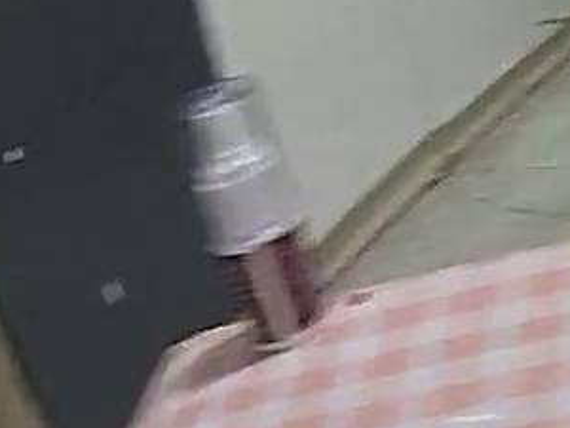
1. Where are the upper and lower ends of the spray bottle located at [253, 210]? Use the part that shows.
[219, 80] and [293, 339]
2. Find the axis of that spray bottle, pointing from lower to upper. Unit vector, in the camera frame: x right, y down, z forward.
(-0.31, -0.92, -0.22)
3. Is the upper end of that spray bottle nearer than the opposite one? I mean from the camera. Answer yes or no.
yes
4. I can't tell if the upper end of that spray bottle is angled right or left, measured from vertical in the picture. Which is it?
left
